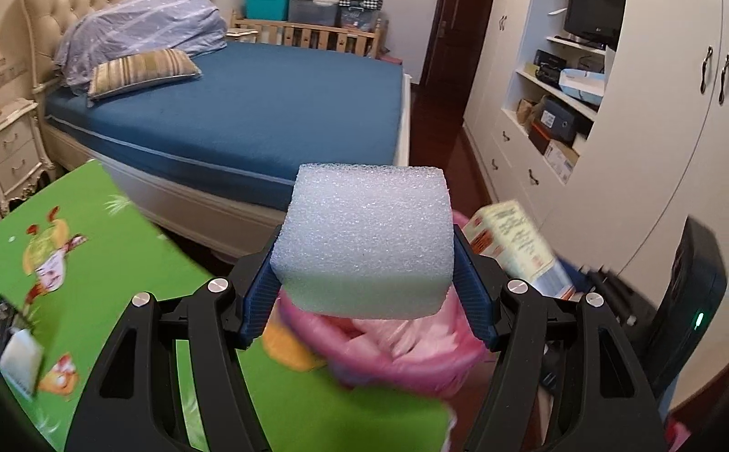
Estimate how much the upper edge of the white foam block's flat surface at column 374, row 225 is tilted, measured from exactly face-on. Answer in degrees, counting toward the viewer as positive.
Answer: -30
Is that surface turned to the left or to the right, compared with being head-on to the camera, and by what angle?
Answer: 1 degree left.
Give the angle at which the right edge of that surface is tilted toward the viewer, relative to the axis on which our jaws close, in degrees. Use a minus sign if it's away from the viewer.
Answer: 3
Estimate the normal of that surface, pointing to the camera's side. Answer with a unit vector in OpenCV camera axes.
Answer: x=-0.04, y=-0.49, z=-0.87
